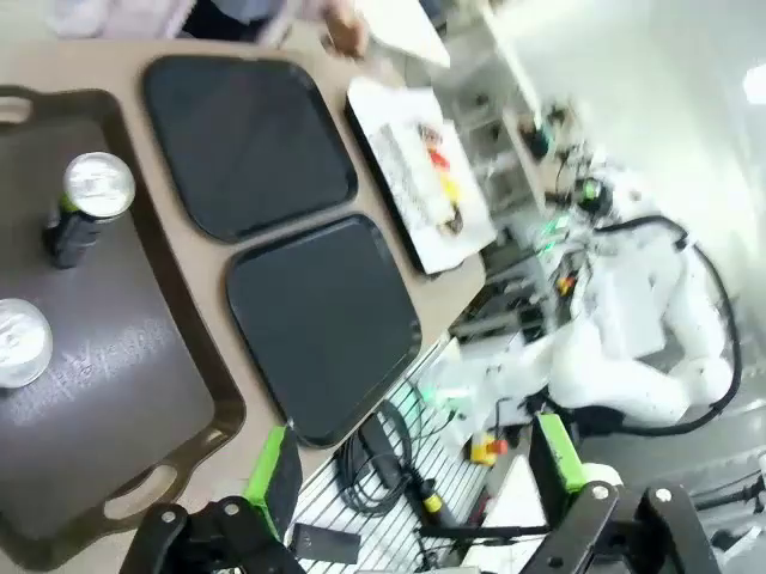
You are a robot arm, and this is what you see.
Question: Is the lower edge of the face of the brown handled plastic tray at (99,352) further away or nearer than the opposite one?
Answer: Nearer.

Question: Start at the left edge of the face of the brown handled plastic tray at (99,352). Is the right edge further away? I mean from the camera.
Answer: Yes.

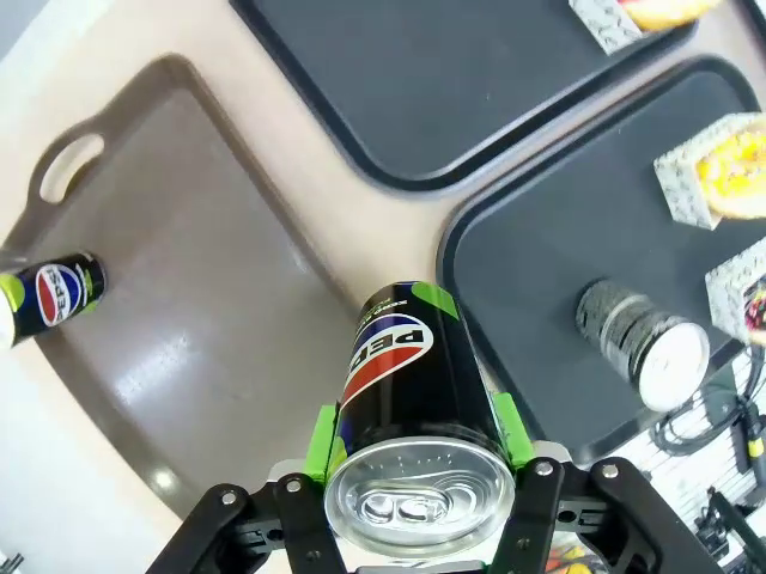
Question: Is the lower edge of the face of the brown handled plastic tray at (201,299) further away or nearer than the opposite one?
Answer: Further away.

